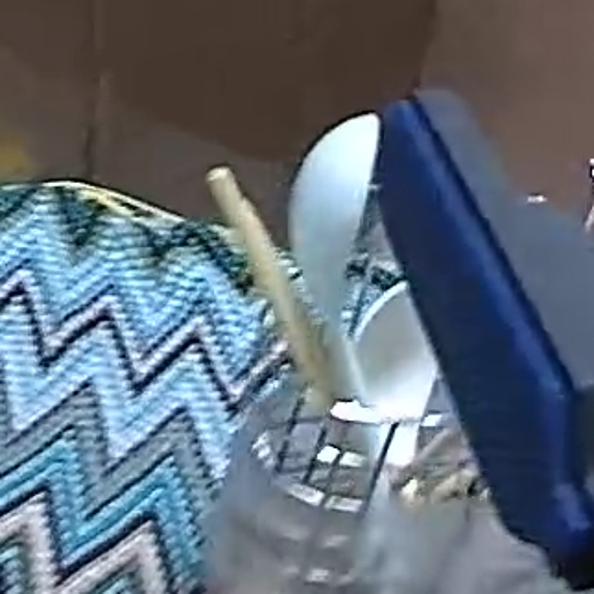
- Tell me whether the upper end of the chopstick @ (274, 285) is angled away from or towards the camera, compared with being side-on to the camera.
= Towards the camera.
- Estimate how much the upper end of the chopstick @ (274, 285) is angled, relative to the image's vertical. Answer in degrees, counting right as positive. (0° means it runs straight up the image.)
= -26
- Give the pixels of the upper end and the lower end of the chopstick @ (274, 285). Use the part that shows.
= (216, 167) and (332, 402)
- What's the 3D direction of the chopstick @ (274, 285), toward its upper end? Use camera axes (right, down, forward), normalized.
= x=-0.40, y=-0.81, z=-0.42
